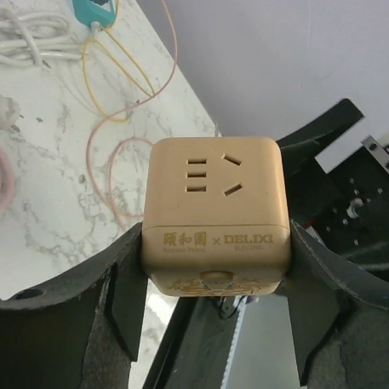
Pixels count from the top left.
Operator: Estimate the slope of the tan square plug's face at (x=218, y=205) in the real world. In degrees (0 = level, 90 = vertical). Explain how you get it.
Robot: Normal (right, down, forward): [-0.10, -0.48, -0.87]
Up: [0.77, -0.24, -0.59]
Result: 57°
